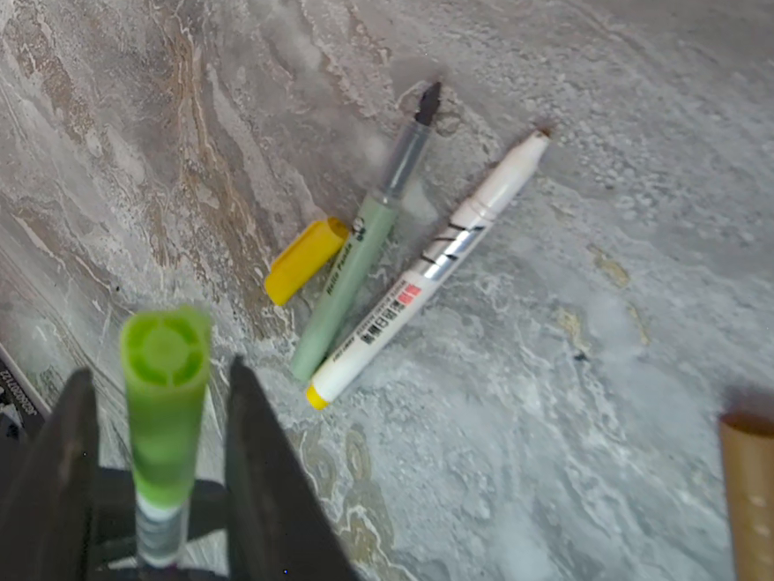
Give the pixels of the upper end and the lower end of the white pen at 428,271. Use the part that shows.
548,133 and 311,404

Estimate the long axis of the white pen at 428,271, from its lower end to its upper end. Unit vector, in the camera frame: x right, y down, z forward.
x=0.59, y=-0.64, z=-0.49

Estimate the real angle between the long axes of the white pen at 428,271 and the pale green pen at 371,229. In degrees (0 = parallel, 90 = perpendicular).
11 degrees

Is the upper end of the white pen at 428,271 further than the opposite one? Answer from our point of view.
no

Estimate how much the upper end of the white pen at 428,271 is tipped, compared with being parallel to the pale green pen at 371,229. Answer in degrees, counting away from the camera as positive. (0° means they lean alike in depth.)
-2

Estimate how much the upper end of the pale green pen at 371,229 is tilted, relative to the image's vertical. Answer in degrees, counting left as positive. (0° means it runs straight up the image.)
-26

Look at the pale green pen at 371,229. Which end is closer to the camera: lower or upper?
upper

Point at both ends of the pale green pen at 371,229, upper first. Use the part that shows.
441,84 and 299,380

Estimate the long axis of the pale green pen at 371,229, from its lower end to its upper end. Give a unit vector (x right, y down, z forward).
x=0.44, y=-0.77, z=-0.46

